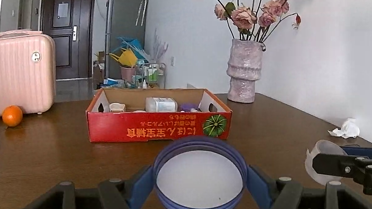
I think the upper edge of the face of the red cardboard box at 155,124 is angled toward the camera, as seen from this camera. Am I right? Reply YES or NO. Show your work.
Normal (right, down, forward): (0.20, 0.33, -0.92)
Result: YES
